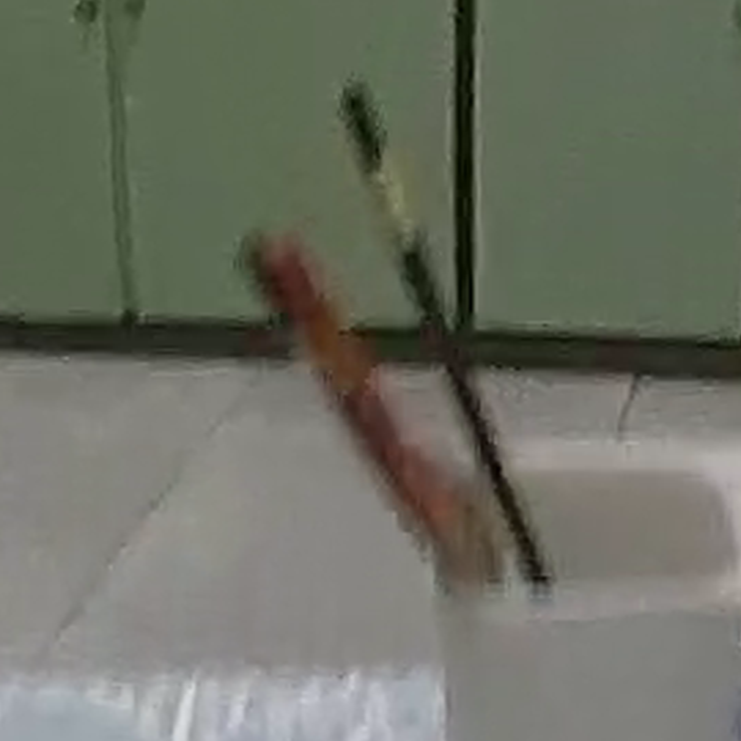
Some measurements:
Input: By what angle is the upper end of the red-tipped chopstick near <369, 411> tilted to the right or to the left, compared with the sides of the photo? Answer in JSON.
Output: {"direction": "left", "degrees": 33}
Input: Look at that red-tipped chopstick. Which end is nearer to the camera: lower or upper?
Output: Upper.
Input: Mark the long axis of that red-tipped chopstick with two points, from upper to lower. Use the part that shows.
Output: <259, 235> and <483, 585>
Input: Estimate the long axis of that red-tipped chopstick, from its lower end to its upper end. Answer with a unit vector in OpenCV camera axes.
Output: (-0.42, -0.66, -0.63)
